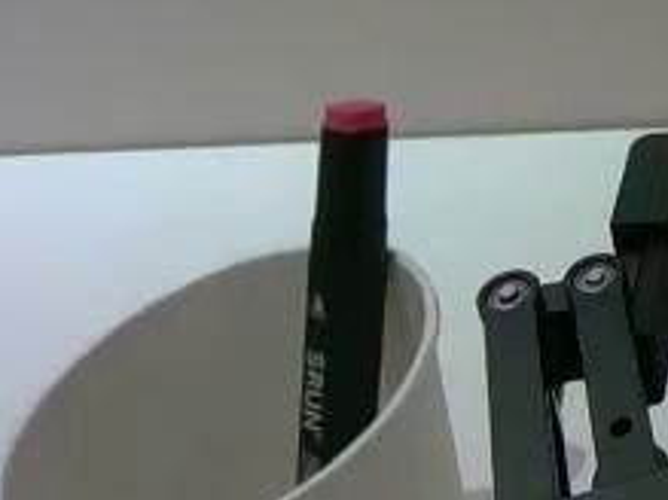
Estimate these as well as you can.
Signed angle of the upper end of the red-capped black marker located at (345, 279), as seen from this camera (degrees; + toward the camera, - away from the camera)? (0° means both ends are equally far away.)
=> 17
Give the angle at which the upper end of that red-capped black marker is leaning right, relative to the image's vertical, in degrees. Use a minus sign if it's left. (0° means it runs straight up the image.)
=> 4
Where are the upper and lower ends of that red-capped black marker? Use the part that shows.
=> (357, 101) and (331, 475)
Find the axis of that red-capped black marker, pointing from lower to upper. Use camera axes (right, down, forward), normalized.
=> x=0.00, y=-0.96, z=-0.28
